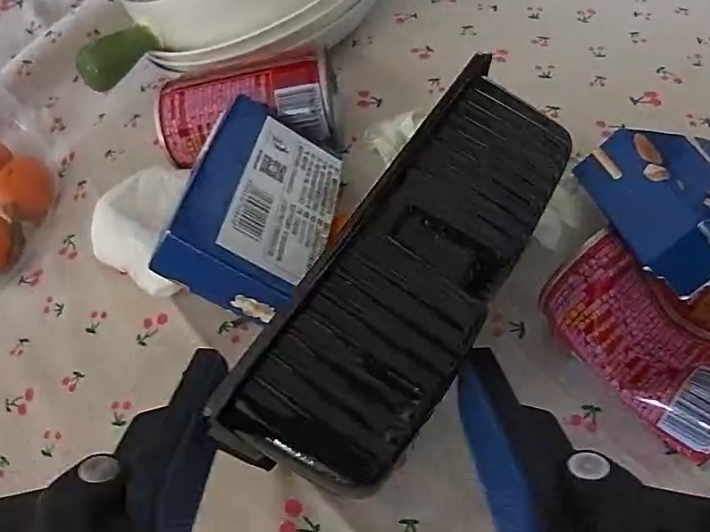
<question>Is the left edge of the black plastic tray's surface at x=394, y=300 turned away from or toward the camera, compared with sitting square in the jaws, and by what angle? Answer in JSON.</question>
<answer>{"direction": "toward", "degrees": 3}</answer>
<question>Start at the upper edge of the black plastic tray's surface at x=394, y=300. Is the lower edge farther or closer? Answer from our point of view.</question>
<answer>closer</answer>
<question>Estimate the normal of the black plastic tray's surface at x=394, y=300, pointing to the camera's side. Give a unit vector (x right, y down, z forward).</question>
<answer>x=0.08, y=-0.39, z=-0.92</answer>
